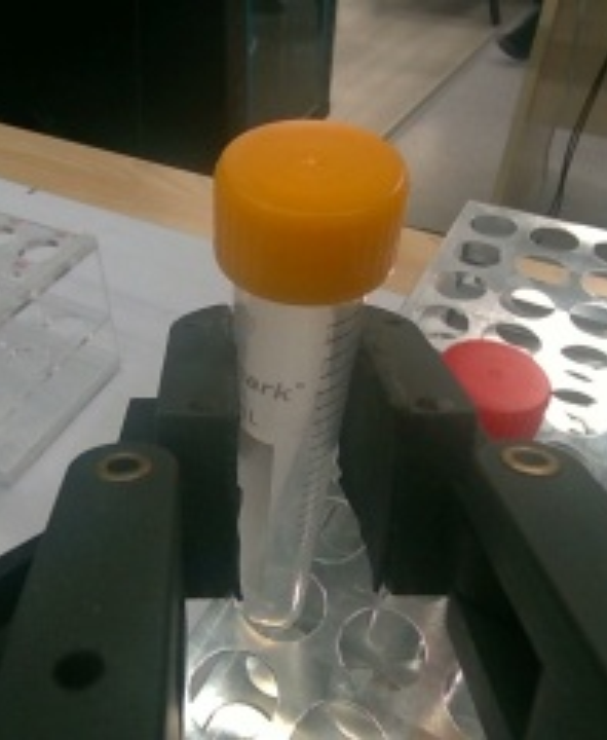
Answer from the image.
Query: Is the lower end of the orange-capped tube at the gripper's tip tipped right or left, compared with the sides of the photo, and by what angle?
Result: Left by 7 deg.
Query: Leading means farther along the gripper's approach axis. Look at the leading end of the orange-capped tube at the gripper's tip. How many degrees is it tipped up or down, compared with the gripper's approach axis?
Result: Down by 58 deg.
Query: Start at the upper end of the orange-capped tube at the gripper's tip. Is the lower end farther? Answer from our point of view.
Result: Yes.
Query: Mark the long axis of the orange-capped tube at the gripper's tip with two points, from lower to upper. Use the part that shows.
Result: column 262, row 626 and column 326, row 122
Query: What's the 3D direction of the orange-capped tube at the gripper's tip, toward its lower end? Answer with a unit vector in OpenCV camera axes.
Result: x=-0.09, y=0.65, z=0.76
